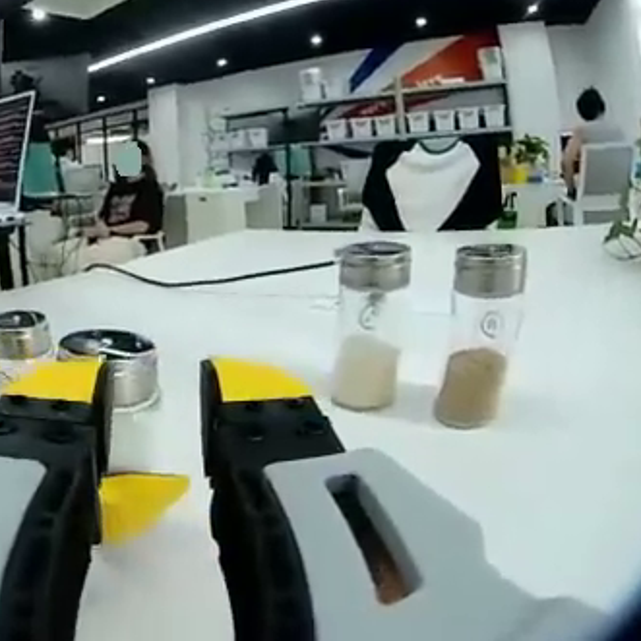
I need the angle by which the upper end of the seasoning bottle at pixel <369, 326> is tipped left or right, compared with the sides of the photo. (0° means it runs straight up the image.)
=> right by 2 degrees
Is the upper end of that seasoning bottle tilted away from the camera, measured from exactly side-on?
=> no
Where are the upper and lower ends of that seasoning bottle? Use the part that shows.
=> <369, 242> and <363, 409>
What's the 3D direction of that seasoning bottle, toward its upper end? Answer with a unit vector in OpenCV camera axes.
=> [-0.03, -0.94, -0.35]
